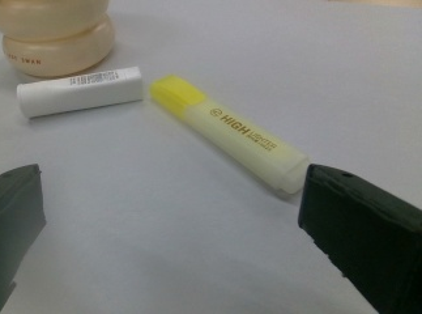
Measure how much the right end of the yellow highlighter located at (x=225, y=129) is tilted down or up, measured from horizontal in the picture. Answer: Down by 34°.
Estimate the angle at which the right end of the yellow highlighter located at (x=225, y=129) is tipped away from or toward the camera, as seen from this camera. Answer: Toward the camera by 32°.
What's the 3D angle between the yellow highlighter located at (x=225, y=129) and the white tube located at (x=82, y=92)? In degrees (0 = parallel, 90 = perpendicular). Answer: 68°.
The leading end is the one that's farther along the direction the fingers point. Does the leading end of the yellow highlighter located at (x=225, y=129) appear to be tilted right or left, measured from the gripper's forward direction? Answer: Left.
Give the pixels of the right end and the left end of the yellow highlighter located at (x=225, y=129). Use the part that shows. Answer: (x=304, y=183) and (x=153, y=81)
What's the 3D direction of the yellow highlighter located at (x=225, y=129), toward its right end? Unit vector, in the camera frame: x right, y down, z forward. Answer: x=0.69, y=0.55, z=-0.47
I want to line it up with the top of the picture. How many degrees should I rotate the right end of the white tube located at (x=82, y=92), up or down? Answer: Turn it down by 9°.
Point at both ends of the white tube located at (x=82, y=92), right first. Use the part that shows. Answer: (x=142, y=82) and (x=18, y=102)
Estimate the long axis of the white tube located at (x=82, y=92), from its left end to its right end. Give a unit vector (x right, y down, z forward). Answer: x=0.92, y=-0.19, z=0.34
